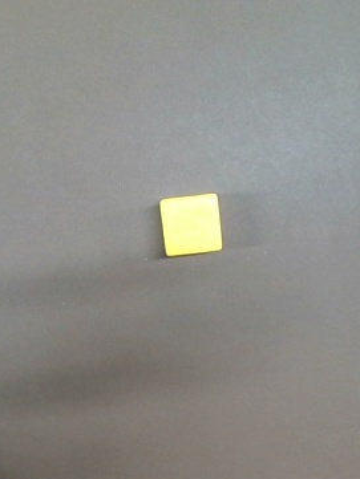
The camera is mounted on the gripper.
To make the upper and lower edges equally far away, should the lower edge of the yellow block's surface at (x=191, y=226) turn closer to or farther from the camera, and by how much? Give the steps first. Normal (right, down, forward): [-0.03, 0.09, -1.00]
Result: turn it 4 deg closer to the camera
